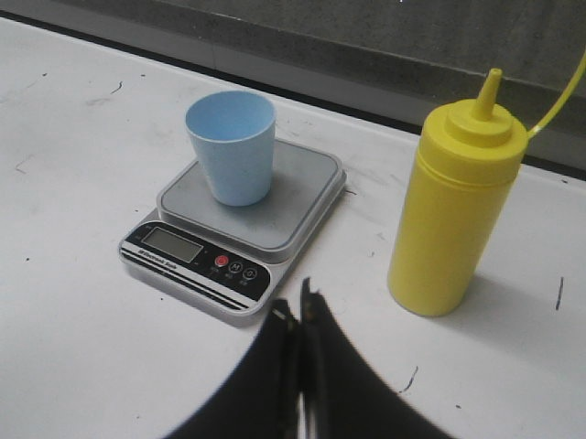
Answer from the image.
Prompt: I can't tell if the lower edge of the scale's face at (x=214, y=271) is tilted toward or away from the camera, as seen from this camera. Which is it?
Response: toward the camera

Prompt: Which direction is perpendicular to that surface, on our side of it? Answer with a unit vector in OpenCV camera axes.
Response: x=-0.03, y=-0.60, z=-0.80

